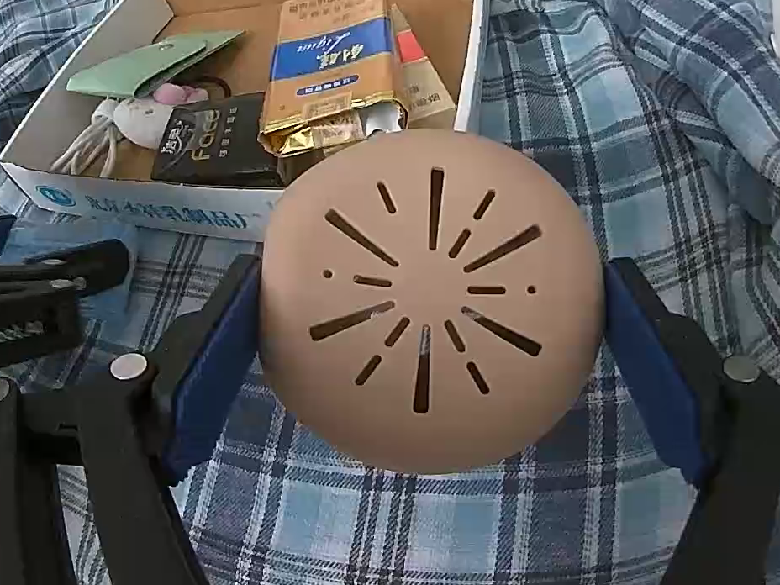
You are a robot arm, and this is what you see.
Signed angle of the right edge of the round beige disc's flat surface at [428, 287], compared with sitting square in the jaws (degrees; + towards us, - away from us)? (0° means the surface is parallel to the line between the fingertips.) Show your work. Normal (right, down, forward): x=-0.03, y=-0.17, z=-0.99
Line between the fingertips: x=1.00, y=0.01, z=-0.07
Result: -2
